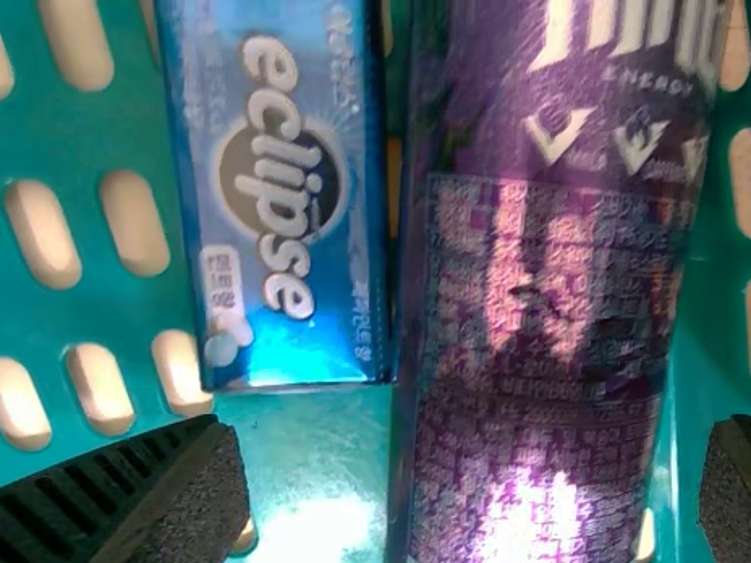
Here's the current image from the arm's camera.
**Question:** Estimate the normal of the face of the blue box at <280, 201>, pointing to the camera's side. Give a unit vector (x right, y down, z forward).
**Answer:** (0.03, 0.11, -0.99)

